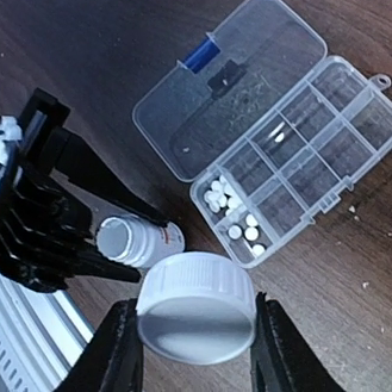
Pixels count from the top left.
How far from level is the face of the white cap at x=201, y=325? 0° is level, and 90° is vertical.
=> 48°
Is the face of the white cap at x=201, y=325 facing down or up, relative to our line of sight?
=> down
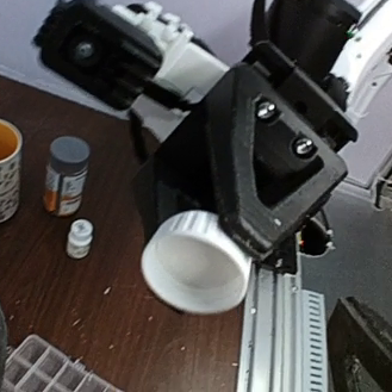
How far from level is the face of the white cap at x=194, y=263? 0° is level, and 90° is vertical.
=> 81°
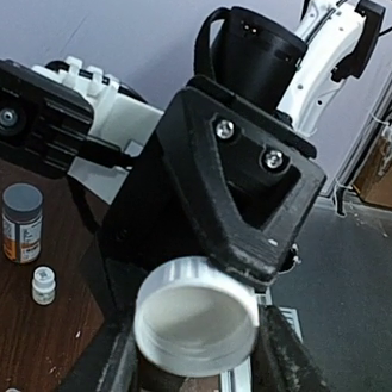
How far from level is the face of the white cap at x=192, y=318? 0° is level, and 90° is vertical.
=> 69°
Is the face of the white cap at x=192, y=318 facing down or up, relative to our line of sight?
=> down
